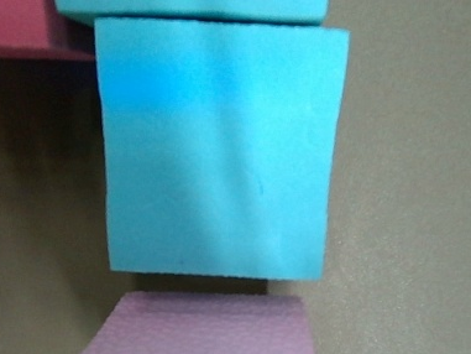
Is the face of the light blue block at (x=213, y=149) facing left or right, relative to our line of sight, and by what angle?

left by 4 degrees

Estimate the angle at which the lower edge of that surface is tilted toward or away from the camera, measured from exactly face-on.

away from the camera by 6 degrees

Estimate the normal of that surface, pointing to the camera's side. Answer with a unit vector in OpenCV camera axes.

[-0.02, 0.15, -0.99]

